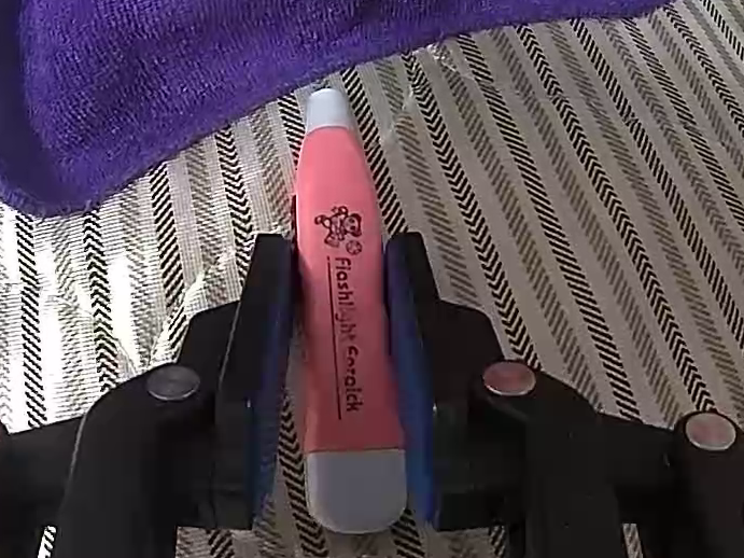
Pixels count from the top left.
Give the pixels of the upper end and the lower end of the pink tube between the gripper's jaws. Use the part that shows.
(330,88) and (361,533)
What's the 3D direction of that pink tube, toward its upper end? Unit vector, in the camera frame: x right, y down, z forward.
(-0.08, -0.96, 0.28)
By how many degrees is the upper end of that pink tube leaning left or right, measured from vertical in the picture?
4 degrees left
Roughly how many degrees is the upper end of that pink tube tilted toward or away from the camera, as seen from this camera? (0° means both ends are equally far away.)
15 degrees away
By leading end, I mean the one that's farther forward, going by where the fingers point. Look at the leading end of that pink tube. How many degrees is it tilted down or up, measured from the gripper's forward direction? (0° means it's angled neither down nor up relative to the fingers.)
41 degrees up
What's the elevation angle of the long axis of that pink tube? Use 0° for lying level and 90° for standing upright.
4 degrees
